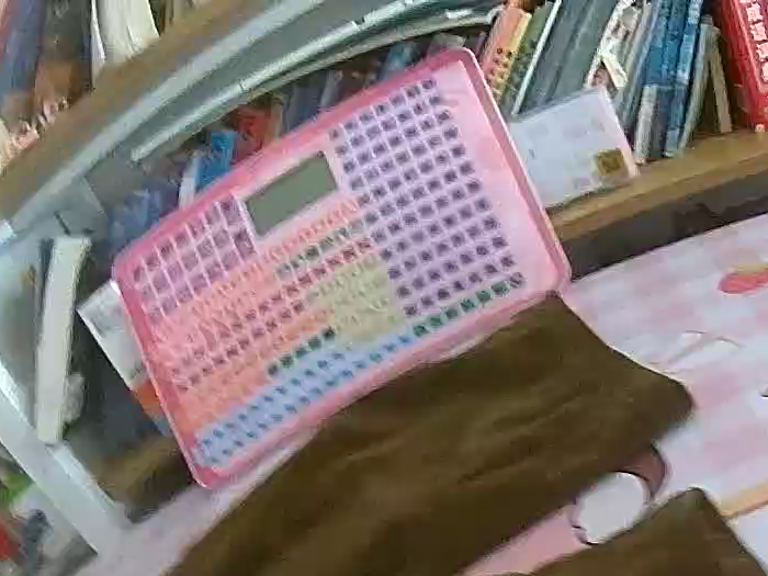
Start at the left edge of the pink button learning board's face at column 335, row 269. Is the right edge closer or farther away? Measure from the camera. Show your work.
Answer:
Normal (right, down, forward): (-0.28, -0.11, -0.95)
Result: closer
